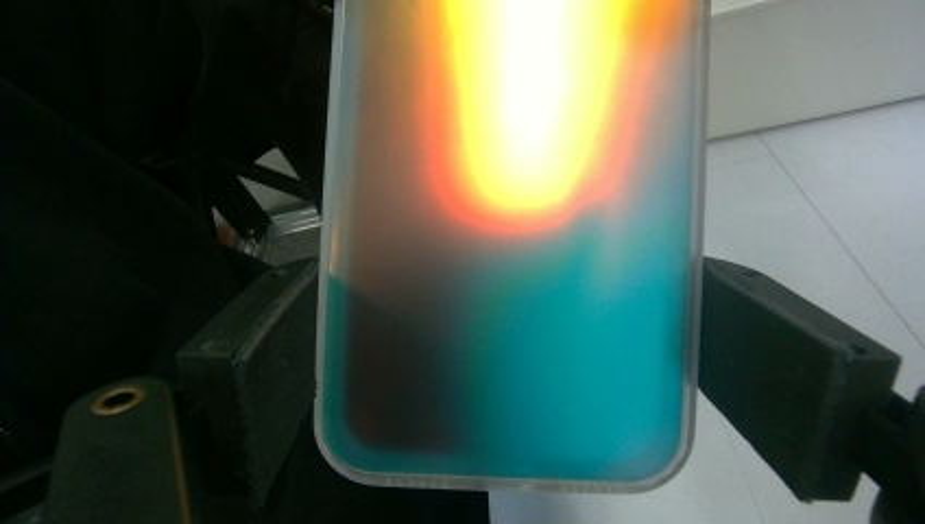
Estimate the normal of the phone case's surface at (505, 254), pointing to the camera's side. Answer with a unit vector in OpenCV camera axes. [-0.05, 0.02, -1.00]
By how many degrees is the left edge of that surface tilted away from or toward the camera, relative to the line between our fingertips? away from the camera by 4 degrees
